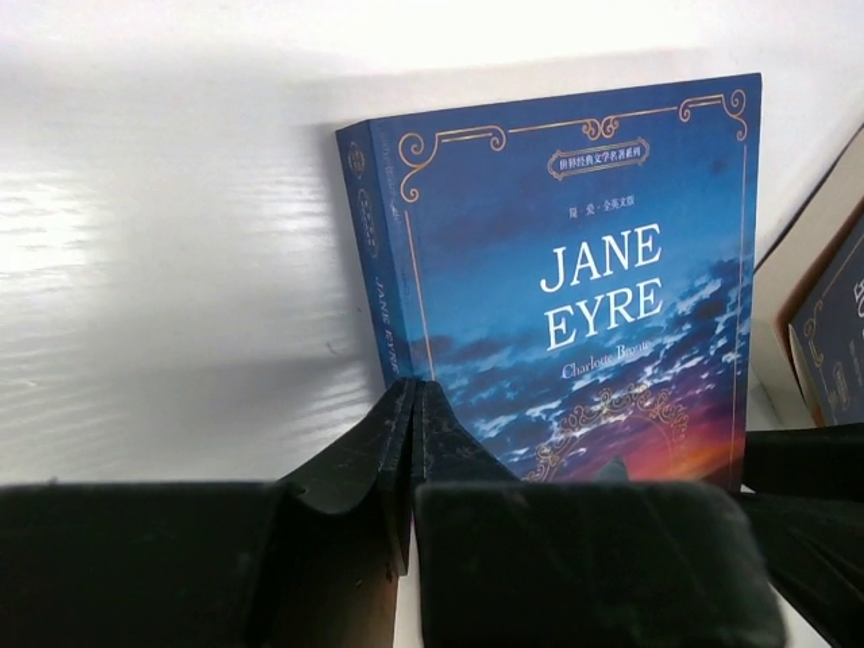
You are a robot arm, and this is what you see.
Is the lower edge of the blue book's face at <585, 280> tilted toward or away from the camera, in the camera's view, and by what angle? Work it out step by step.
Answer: Normal (right, down, forward): (0.43, 0.24, -0.87)
Result: 13° away.
